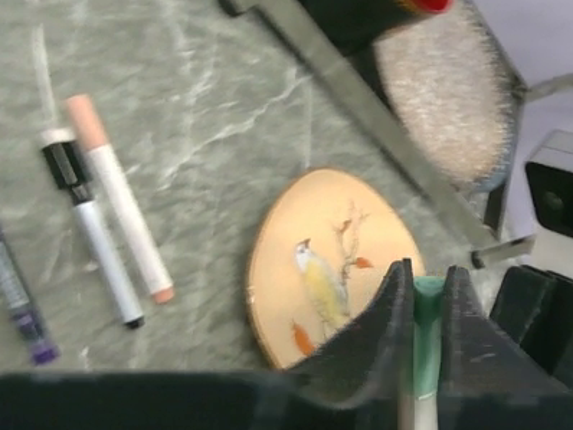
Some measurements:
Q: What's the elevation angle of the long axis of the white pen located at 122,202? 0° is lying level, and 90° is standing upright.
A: 1 degree
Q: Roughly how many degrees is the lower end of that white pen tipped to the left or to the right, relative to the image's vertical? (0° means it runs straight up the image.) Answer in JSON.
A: {"direction": "right", "degrees": 25}
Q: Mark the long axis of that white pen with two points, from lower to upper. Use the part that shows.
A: 167,301 and 74,96
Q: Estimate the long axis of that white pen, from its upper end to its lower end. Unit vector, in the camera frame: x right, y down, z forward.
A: [0.39, 0.92, -0.02]
